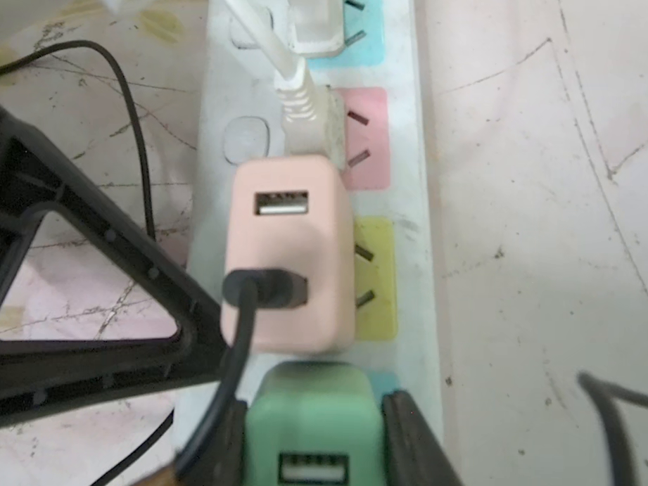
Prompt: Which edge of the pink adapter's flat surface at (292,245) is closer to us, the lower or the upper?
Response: Lower.

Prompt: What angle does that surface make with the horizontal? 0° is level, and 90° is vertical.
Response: 3°.

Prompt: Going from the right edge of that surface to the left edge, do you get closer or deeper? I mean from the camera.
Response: Deeper.

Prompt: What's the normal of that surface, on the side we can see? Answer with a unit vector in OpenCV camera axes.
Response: x=-0.11, y=-0.17, z=-0.98

